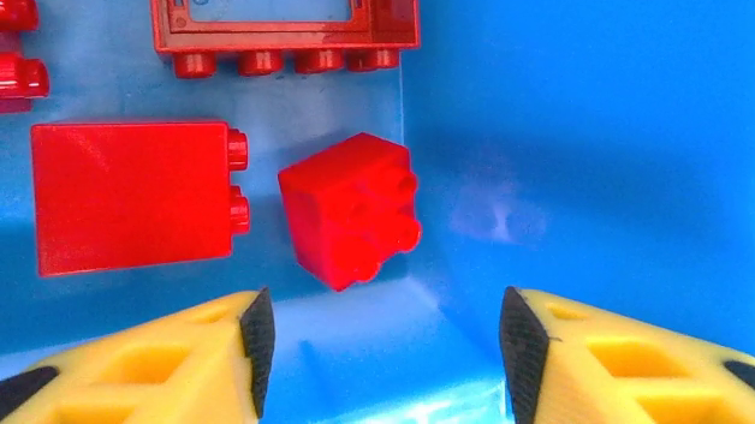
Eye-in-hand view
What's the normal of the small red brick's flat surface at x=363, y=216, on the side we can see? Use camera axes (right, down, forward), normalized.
[0.40, 0.22, -0.89]
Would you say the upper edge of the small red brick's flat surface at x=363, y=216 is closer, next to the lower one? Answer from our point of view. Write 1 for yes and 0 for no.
1
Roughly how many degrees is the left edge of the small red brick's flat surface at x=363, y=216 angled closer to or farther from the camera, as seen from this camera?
23 degrees closer to the camera
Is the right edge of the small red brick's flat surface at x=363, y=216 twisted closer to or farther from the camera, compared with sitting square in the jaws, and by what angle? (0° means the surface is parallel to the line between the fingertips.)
25 degrees farther from the camera
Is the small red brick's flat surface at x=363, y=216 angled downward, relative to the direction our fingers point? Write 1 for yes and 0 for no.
0
